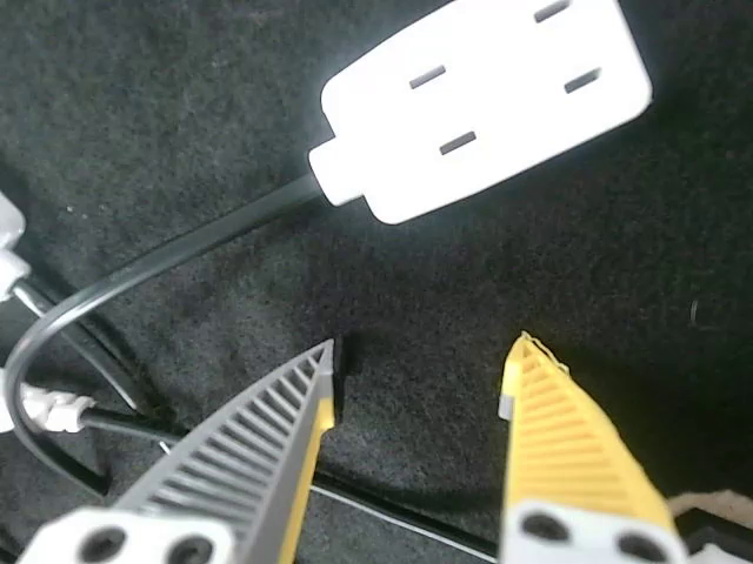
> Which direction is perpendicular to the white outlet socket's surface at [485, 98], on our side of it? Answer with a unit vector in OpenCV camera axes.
(-0.12, 0.26, -0.96)
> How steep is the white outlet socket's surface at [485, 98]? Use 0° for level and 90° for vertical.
1°.
